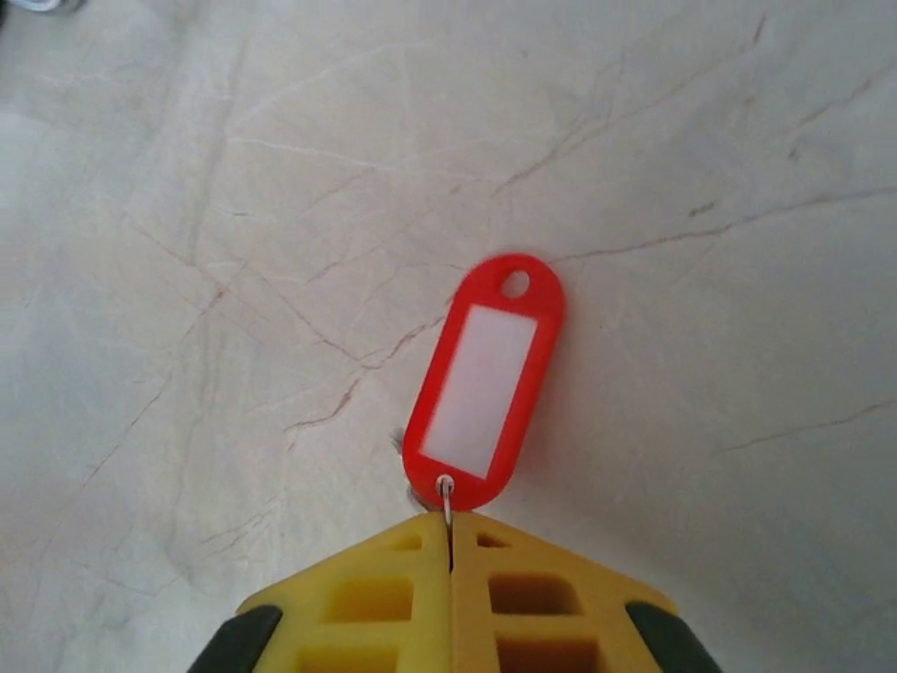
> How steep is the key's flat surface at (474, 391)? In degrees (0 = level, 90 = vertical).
10°
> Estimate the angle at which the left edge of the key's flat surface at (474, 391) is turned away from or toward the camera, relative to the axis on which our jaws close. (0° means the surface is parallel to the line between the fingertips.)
away from the camera by 24°
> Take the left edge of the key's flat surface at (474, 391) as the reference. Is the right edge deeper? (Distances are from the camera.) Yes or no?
no
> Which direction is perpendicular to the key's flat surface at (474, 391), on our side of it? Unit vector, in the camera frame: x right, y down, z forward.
(-0.41, -0.09, -0.91)
